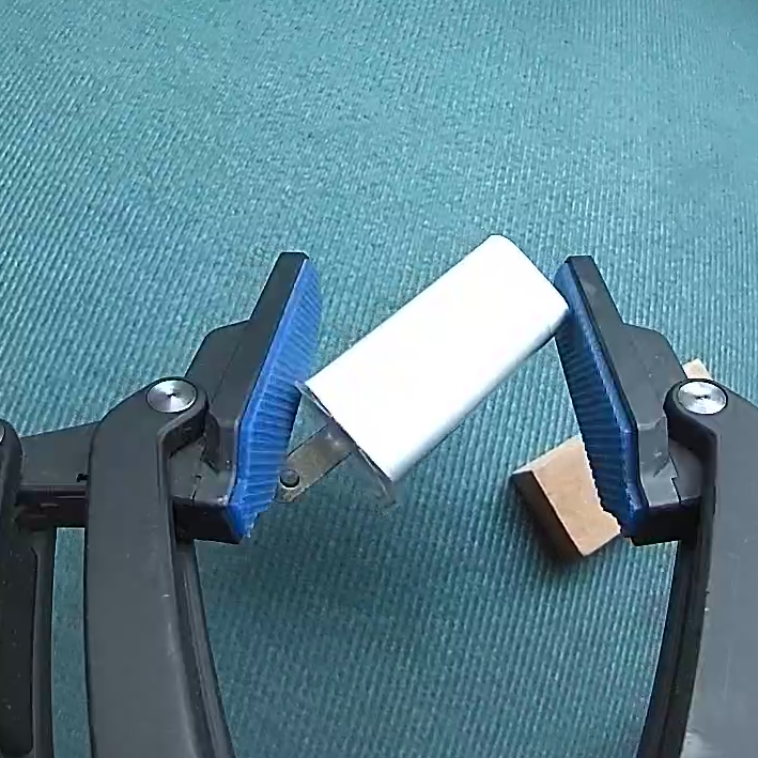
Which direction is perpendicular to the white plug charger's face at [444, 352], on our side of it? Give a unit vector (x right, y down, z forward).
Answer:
(0.03, -0.27, -0.96)
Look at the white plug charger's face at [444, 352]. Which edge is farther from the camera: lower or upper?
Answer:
Upper.
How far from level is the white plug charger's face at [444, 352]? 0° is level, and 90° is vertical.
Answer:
9 deg.
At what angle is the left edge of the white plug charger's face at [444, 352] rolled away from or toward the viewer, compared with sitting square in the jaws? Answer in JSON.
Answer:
{"direction": "toward", "degrees": 5}
